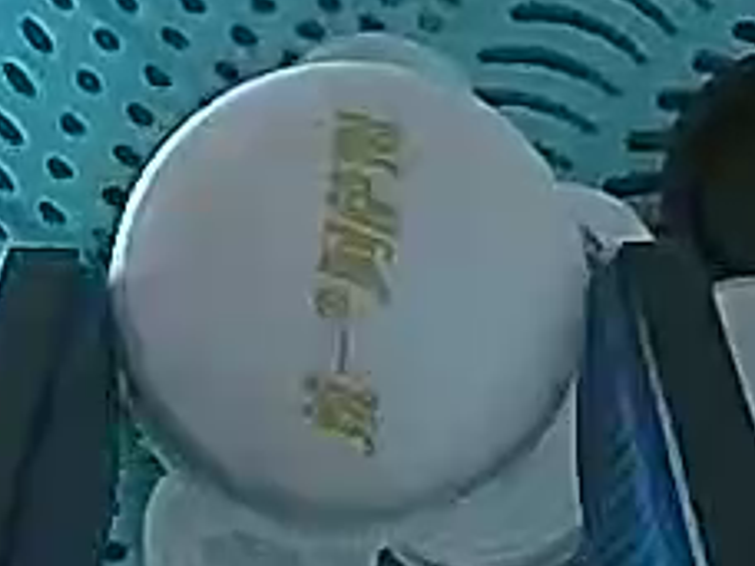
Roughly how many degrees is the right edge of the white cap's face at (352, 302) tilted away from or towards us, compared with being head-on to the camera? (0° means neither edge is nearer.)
4° away from us.
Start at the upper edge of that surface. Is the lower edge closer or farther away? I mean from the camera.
Closer.
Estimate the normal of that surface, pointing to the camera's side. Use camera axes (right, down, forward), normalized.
(0.09, -0.22, -0.97)
